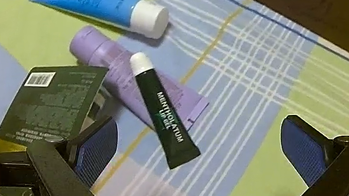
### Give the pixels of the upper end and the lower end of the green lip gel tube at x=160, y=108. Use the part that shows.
x=135, y=53 and x=185, y=163

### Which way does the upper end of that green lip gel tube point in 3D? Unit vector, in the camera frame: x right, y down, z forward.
x=-0.42, y=-0.91, z=0.01

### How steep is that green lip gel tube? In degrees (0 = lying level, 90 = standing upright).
23°

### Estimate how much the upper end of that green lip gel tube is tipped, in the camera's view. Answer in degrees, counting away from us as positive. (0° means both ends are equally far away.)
0

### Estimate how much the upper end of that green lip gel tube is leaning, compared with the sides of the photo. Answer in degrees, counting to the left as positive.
25

